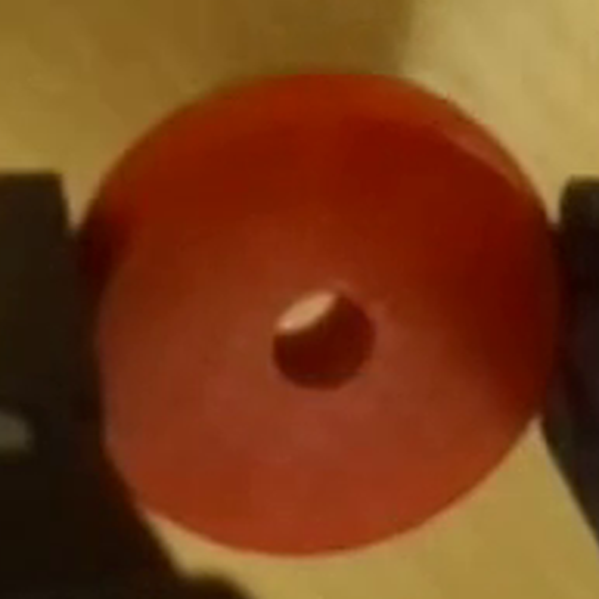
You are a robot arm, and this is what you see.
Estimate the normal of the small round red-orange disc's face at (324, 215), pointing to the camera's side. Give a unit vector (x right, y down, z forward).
[0.33, 0.34, -0.88]
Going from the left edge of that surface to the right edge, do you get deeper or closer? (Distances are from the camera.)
deeper
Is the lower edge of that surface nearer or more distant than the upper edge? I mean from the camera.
more distant
